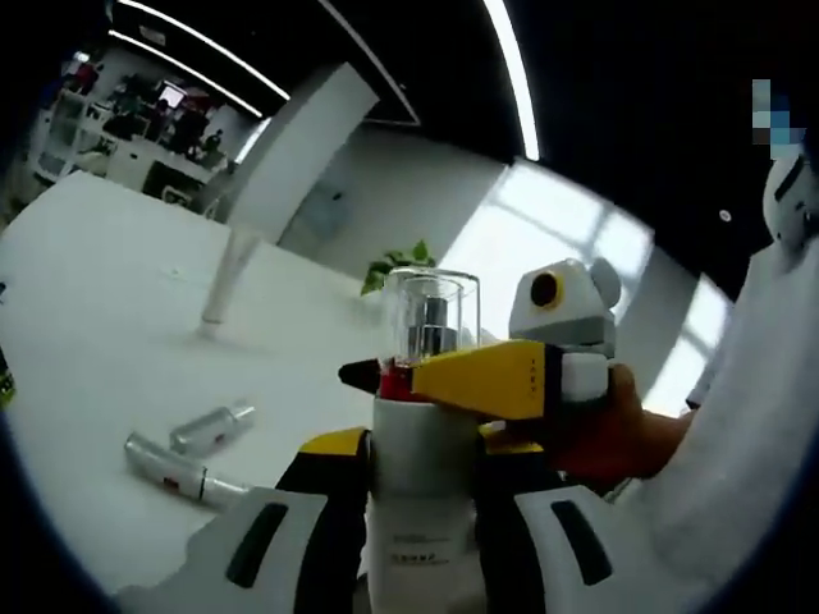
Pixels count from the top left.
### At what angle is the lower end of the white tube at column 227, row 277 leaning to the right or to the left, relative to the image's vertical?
Left by 22°.

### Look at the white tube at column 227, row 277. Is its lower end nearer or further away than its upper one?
Further away.

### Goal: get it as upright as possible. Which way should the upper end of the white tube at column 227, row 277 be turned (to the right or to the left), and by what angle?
0°.

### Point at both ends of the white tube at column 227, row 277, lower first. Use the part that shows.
column 209, row 326 and column 249, row 230

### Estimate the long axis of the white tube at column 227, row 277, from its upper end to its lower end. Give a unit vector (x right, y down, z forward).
[-0.54, 0.83, 0.12]

